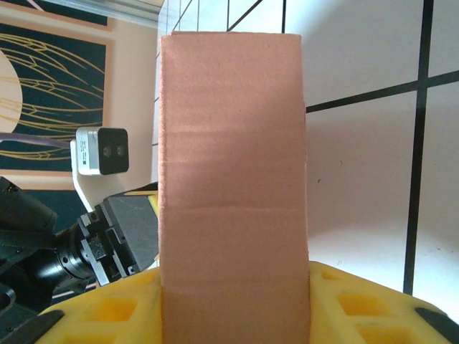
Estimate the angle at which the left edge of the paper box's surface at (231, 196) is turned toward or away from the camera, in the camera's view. toward the camera by 1°
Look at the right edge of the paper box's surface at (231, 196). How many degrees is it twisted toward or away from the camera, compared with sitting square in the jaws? away from the camera by 1°
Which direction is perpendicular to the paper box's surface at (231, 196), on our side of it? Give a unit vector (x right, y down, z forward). [0.00, -0.05, -1.00]
